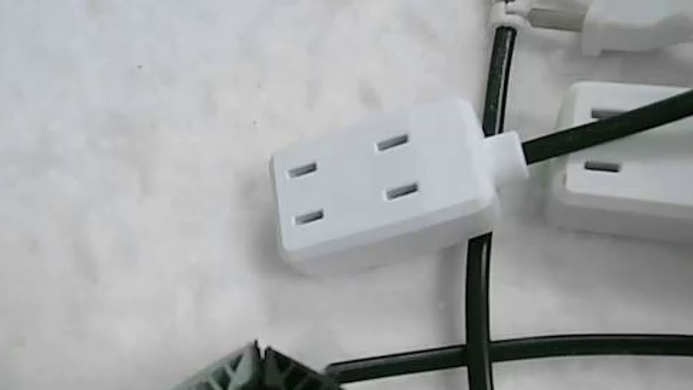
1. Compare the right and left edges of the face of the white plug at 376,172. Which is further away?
Left.
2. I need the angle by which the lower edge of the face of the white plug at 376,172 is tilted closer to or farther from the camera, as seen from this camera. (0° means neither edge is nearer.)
Closer by 21°.
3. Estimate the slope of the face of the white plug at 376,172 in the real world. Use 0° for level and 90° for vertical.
10°.
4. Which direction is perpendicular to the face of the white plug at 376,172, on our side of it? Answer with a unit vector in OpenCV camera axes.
x=-0.25, y=-0.32, z=-0.91
